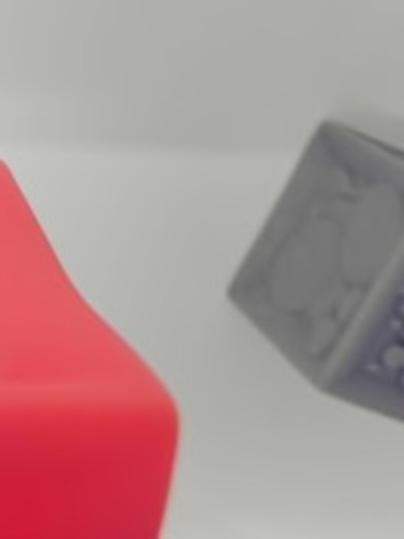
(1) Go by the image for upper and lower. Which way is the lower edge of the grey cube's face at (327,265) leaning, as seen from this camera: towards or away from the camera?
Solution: Towards
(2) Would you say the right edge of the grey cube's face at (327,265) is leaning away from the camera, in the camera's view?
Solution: No
